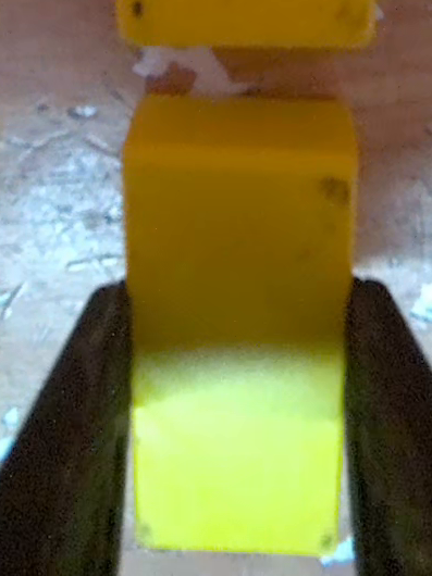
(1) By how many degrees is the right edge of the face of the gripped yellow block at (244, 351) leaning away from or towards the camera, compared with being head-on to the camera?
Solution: Towards by 4°
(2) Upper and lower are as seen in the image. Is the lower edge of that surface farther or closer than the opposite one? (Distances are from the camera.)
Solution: Farther
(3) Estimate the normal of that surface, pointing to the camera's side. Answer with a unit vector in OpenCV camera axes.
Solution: (-0.08, 0.58, -0.81)
